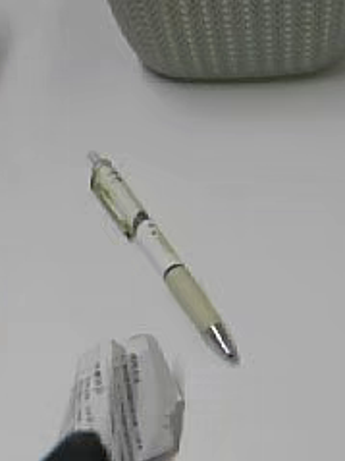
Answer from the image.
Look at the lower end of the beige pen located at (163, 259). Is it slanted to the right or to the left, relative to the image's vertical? right
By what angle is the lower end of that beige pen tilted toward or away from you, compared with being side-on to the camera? 40 degrees toward
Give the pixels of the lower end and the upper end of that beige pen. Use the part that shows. (238, 360) and (86, 155)
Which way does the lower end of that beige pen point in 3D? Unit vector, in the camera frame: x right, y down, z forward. x=0.46, y=0.60, z=-0.65
